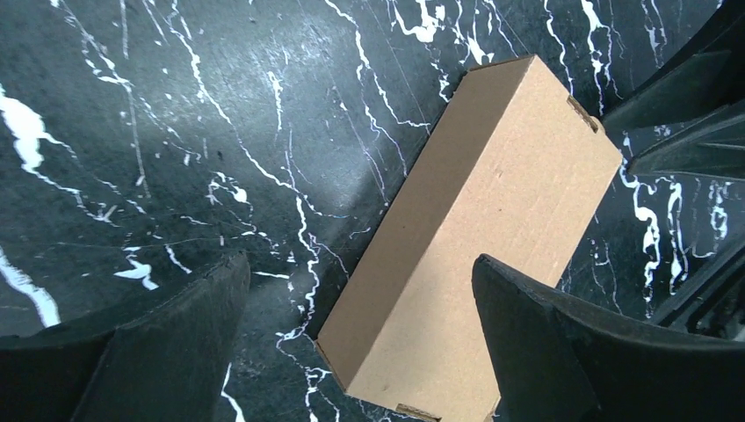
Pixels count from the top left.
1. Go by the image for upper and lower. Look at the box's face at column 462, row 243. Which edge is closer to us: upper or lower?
the upper edge
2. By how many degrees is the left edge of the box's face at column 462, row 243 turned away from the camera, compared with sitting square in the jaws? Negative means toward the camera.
-24
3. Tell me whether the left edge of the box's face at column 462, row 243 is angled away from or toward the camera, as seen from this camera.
toward the camera
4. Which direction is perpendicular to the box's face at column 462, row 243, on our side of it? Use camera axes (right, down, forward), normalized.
x=0.42, y=0.16, z=-0.89
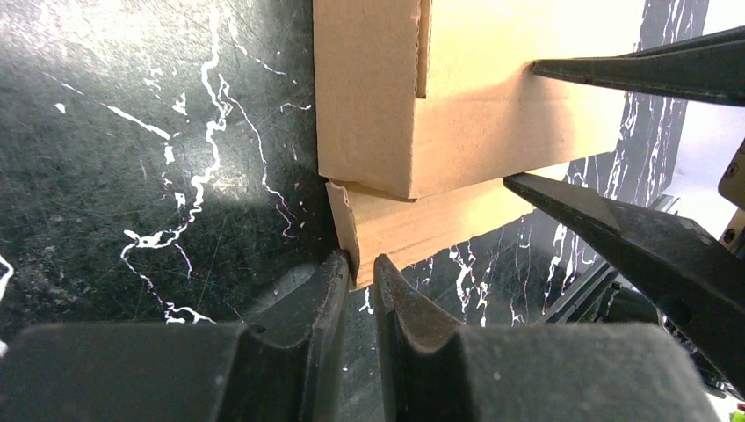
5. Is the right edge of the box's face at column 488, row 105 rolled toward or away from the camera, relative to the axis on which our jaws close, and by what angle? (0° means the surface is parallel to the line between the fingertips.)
away from the camera by 39°
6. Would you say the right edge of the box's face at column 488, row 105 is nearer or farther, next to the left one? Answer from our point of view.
farther
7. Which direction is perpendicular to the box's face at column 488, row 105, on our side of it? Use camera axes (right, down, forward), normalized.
x=0.64, y=0.23, z=-0.73
